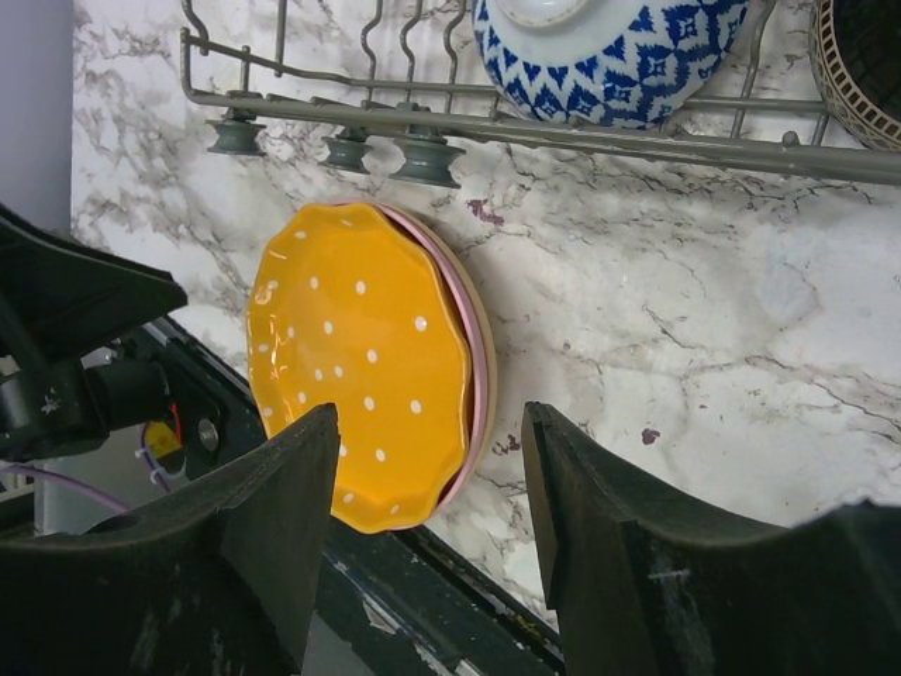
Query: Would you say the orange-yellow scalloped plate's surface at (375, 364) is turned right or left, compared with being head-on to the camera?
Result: left
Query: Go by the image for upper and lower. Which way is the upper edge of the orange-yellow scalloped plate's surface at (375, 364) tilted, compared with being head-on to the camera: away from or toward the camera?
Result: toward
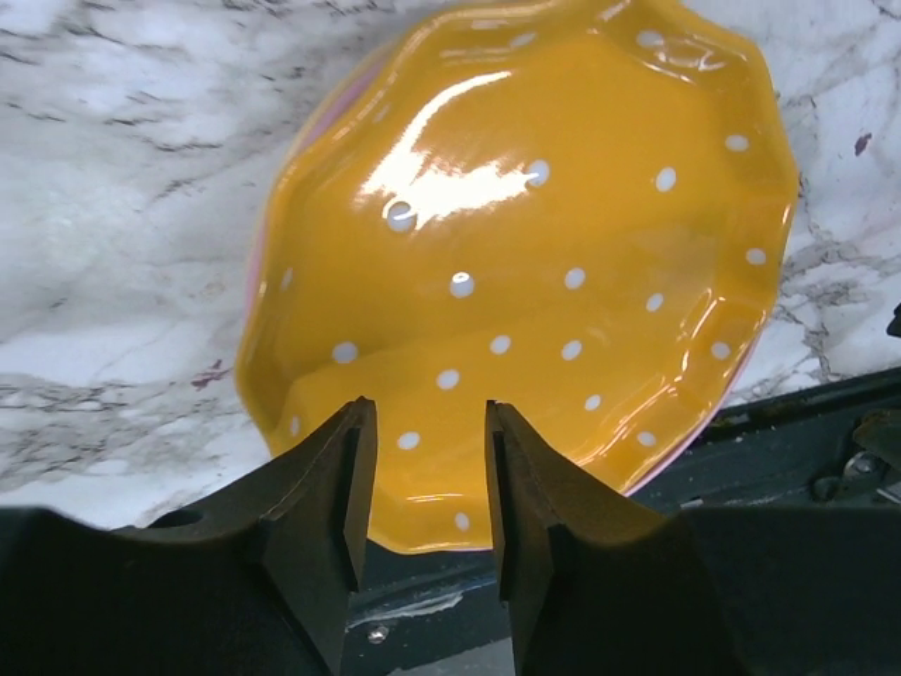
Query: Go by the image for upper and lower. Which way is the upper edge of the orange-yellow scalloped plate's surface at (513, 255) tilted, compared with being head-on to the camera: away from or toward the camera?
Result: toward
